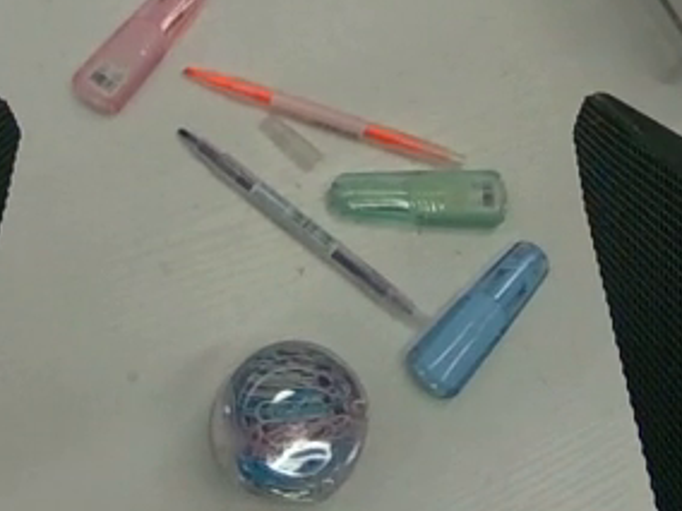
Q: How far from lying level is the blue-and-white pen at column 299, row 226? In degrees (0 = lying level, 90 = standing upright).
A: 0 degrees.
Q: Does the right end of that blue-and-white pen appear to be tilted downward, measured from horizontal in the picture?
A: Yes.
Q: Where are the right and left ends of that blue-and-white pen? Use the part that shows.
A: column 425, row 323 and column 178, row 131
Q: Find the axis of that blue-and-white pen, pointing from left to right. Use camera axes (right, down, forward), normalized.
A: x=0.80, y=0.60, z=0.02
